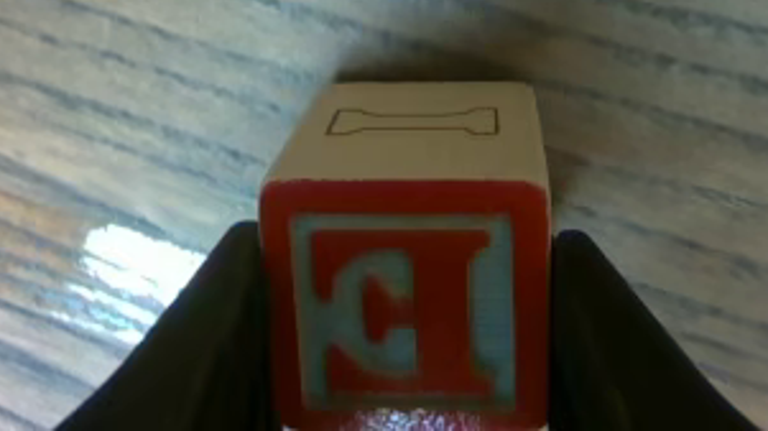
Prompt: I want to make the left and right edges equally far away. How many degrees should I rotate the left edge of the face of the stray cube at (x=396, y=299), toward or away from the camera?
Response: Turn it toward the camera by 5 deg.

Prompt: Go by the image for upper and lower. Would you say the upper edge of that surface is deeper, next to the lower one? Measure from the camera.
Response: No.

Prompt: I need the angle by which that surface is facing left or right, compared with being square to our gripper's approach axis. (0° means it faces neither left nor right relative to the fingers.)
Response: Left by 1 deg.

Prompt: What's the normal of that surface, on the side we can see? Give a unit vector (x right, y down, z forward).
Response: x=-0.09, y=0.32, z=-0.94

